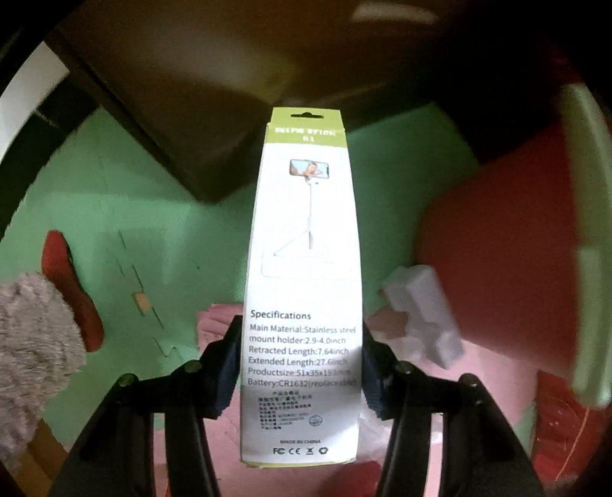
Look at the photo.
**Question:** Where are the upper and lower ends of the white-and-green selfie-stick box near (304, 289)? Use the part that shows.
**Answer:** (306, 107) and (299, 469)

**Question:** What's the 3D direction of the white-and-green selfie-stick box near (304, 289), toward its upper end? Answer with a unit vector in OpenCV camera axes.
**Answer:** [0.01, -0.92, 0.40]

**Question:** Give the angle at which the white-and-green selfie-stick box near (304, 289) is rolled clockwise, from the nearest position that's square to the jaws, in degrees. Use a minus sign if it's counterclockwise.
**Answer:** 2

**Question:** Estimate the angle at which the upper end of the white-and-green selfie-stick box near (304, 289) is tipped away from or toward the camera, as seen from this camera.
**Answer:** 27 degrees away from the camera

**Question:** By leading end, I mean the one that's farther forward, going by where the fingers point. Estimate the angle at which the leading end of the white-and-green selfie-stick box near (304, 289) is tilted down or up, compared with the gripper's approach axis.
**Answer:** 54 degrees up

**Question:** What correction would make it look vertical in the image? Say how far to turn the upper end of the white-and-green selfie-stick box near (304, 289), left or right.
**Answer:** turn it 1 degree left

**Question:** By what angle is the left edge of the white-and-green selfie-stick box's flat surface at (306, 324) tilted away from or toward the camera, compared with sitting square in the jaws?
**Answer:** 3 degrees toward the camera

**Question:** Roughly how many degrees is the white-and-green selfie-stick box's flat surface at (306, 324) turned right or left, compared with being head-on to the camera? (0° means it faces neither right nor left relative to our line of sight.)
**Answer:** 5 degrees right

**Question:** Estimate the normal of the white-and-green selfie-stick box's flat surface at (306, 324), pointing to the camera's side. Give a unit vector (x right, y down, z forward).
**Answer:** [0.09, -0.41, -0.91]

